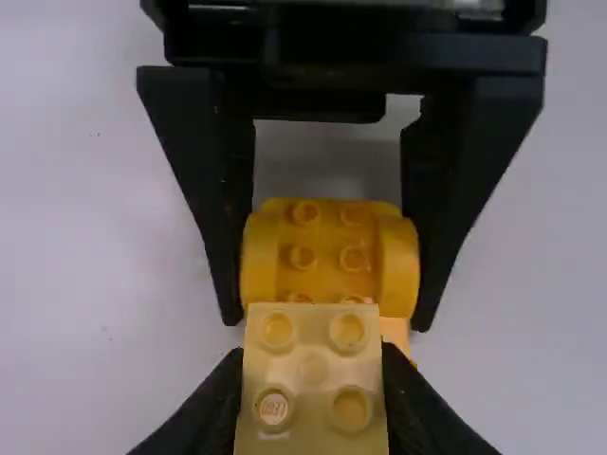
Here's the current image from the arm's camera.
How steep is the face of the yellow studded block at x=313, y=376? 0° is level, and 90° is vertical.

5°

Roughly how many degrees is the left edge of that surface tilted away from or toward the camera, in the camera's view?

0°

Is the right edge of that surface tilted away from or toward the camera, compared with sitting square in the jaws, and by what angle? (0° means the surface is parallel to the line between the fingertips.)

0°

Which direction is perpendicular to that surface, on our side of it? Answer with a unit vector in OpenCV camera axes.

[-0.03, -0.49, -0.87]

